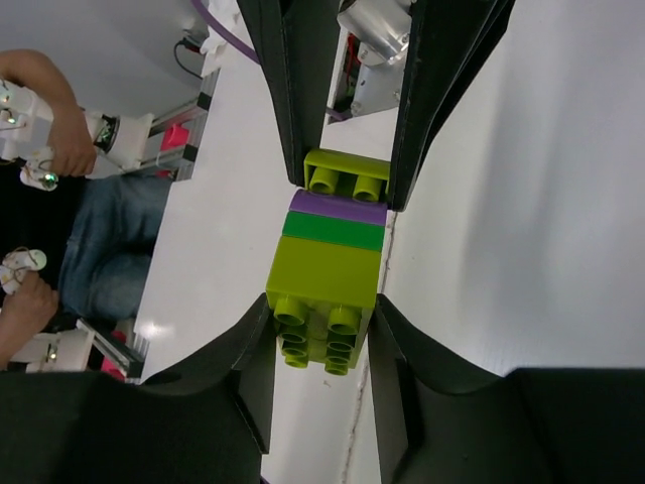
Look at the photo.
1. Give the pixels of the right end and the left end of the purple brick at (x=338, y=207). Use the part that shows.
(x=386, y=215) and (x=291, y=200)
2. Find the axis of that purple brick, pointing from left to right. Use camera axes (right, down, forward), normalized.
(0.98, 0.16, -0.08)
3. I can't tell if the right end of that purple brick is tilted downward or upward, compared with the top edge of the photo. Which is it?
down
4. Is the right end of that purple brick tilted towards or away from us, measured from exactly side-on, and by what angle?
3 degrees towards
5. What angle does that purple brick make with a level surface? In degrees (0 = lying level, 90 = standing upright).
44 degrees
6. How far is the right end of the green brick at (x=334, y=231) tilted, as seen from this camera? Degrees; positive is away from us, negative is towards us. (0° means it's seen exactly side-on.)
-5
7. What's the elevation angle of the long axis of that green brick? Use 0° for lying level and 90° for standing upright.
42 degrees
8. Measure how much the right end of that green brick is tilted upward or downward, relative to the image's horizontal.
10 degrees down
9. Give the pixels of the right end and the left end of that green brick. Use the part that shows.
(x=383, y=239) and (x=284, y=222)
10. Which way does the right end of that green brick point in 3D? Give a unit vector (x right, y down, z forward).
(0.98, 0.17, -0.11)
